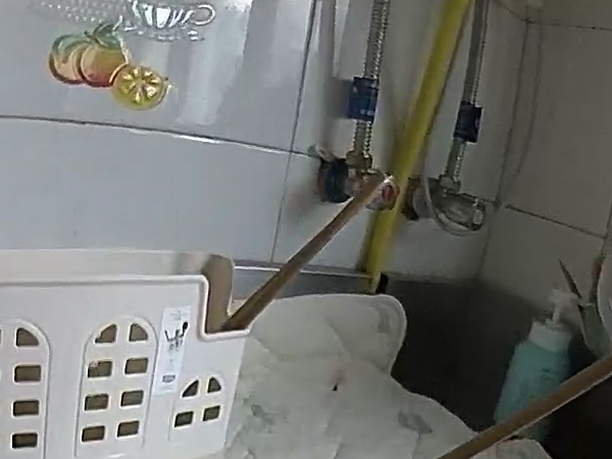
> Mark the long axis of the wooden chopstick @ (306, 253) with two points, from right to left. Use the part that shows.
(386, 175) and (227, 332)
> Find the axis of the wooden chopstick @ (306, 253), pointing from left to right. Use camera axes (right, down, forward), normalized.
[0.70, -0.71, -0.08]
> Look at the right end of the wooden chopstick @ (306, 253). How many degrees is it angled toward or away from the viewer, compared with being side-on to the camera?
7° toward the viewer
